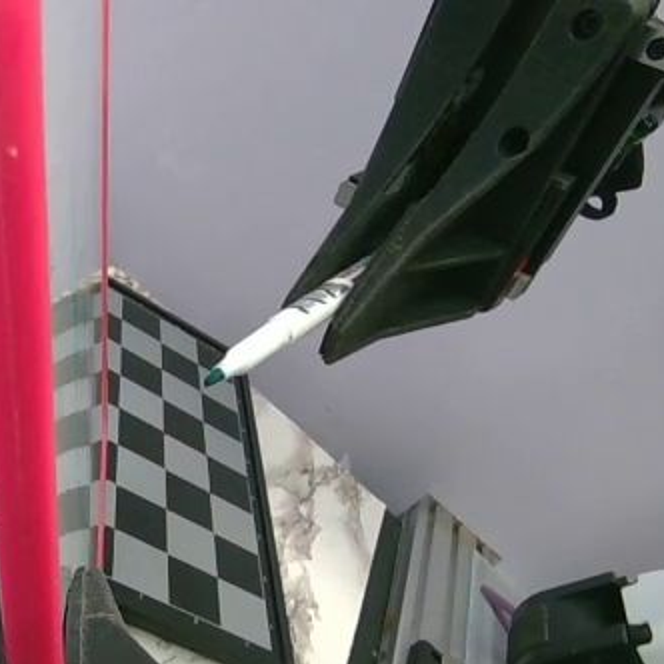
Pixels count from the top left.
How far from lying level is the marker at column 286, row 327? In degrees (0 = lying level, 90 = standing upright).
23°
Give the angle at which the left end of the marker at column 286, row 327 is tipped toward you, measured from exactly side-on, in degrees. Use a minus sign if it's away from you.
48
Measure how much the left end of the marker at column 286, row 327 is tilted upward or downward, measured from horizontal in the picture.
Downward by 36°
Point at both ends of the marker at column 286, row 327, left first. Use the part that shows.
column 205, row 385 and column 373, row 265
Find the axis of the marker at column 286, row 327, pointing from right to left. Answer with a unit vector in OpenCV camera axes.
(-0.52, 0.40, -0.75)
